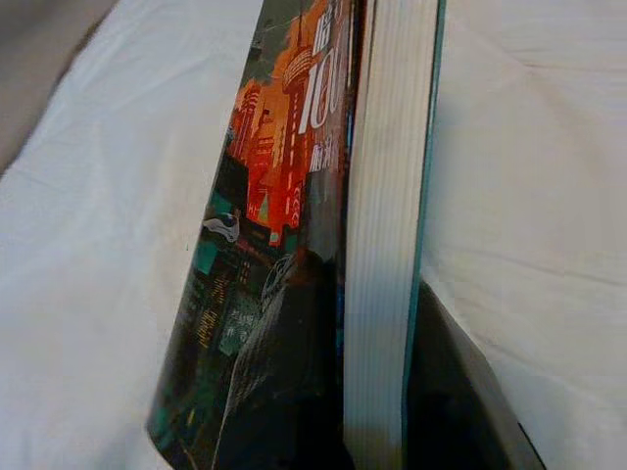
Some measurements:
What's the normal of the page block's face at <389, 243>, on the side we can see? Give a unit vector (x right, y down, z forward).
(0.13, -0.03, -0.99)
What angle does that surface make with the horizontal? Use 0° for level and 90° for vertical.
32 degrees.
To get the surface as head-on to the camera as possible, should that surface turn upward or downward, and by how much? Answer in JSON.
{"turn": "down", "degrees": 1}
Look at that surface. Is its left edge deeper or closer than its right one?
Closer.
